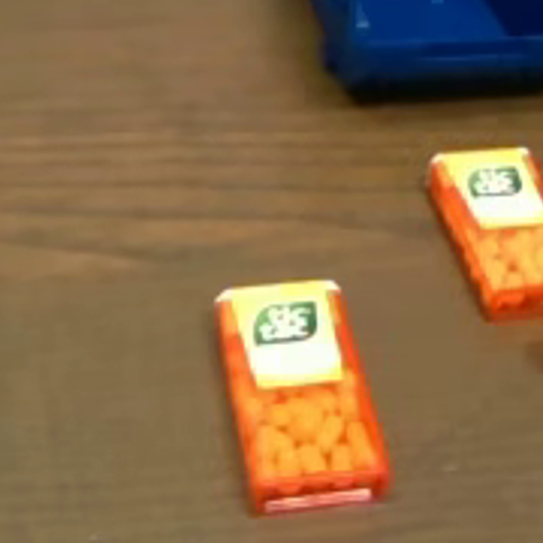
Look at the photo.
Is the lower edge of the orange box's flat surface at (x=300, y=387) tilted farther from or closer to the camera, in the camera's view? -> closer
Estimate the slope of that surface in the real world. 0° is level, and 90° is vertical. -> 3 degrees
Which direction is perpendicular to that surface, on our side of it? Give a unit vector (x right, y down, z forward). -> x=0.06, y=-0.63, z=-0.78
